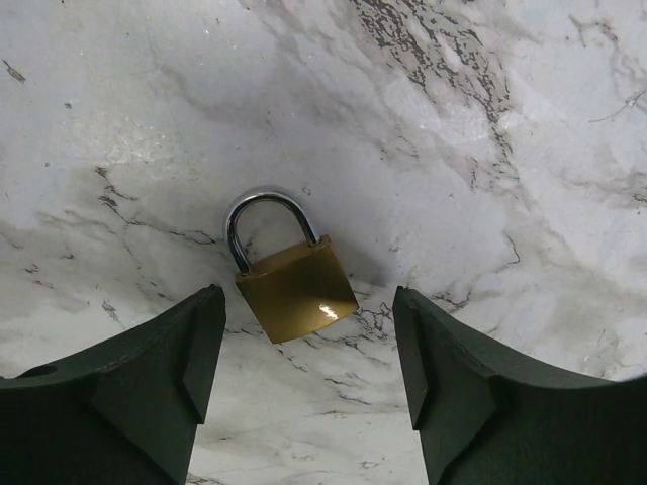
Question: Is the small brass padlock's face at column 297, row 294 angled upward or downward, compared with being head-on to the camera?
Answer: Down

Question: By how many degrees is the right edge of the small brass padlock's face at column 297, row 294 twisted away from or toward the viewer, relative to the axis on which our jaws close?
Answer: Away by 7 degrees

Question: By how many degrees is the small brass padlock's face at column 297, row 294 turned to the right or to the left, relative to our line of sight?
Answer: Right by 4 degrees

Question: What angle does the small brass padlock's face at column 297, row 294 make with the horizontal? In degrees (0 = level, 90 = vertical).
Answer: 2 degrees

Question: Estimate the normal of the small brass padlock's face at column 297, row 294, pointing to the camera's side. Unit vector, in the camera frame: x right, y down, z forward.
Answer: x=0.12, y=0.41, z=-0.90

